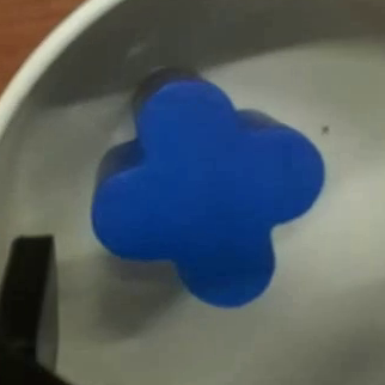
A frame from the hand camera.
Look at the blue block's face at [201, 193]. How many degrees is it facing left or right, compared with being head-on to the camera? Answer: 7° right
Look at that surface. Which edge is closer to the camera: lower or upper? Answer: The upper edge
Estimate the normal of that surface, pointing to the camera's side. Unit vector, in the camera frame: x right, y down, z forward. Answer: x=0.11, y=0.29, z=-0.95
